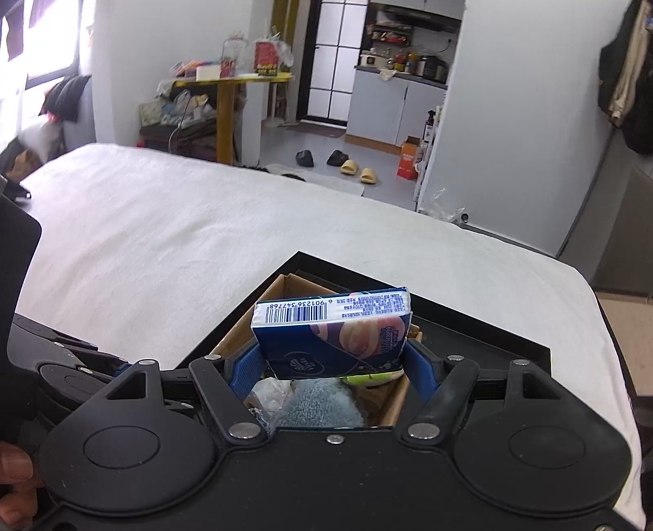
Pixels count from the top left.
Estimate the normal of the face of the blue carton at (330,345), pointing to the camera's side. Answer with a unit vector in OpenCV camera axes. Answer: [-0.03, 0.57, -0.82]
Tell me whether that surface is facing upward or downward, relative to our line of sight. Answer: downward
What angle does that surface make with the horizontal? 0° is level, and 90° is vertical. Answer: 87 deg
